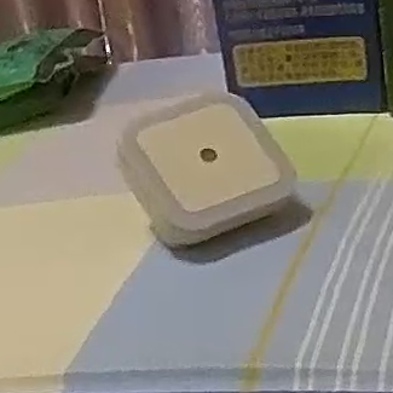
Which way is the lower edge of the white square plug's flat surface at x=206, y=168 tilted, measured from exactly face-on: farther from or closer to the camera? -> closer to the camera
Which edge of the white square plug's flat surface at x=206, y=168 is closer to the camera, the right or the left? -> the left edge
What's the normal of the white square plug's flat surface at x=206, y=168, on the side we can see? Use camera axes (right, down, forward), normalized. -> (0.16, -0.52, -0.84)
